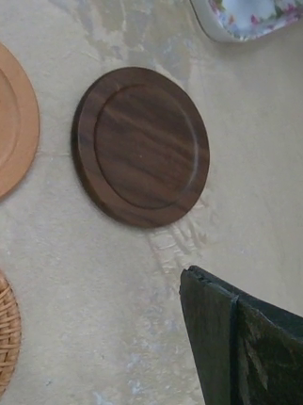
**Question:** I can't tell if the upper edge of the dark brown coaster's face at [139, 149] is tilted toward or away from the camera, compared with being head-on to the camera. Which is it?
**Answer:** away

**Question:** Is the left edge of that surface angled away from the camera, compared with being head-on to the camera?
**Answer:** no

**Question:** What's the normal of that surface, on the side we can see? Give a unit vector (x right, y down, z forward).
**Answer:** (0.60, -0.11, -0.79)

